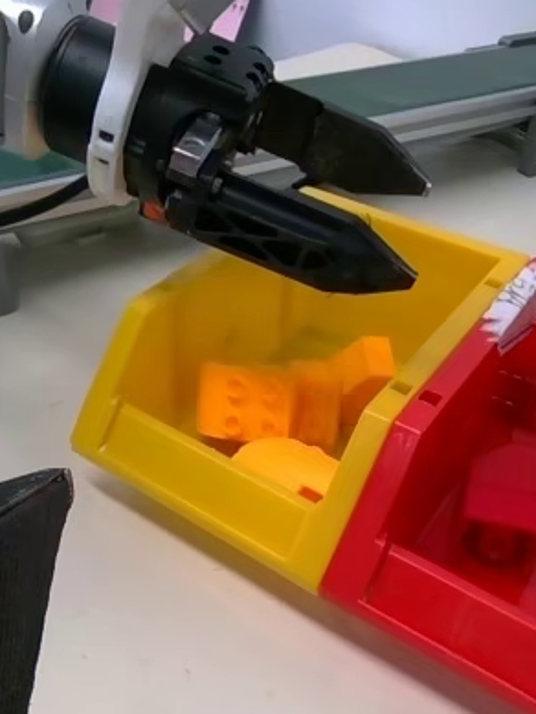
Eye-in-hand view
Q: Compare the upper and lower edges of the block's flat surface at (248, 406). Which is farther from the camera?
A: Upper
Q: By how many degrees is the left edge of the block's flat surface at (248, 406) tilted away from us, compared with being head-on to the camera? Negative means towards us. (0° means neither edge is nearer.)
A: 3
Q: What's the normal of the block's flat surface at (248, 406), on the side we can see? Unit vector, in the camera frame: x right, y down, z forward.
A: [-0.03, -0.22, -0.98]
